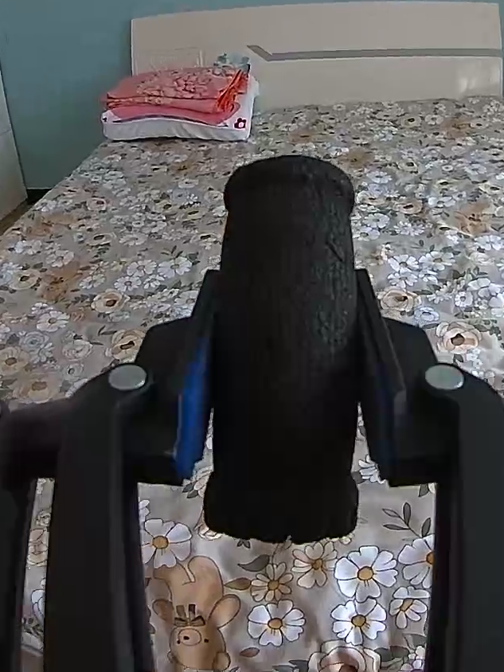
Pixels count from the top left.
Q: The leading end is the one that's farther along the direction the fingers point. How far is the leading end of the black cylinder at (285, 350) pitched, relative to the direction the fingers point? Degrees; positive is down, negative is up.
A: -44
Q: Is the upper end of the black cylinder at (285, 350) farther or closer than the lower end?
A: farther
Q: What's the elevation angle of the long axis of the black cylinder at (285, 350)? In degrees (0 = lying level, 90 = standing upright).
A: 39 degrees
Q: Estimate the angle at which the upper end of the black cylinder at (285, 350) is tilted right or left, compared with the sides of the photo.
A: 0 degrees
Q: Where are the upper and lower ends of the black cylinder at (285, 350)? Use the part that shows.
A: (287, 155) and (283, 542)
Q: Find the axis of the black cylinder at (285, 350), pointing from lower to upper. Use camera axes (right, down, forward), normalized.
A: (0.03, -0.98, 0.18)
